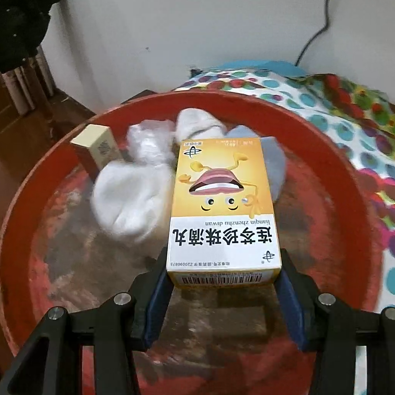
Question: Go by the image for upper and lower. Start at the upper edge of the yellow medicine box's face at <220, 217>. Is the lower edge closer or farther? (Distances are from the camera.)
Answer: Closer.

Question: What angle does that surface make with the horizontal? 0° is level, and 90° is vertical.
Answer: 0°.

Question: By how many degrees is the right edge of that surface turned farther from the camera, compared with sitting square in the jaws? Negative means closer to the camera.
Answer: -2

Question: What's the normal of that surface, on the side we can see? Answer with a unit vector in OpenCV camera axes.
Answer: [-0.12, -0.59, -0.80]

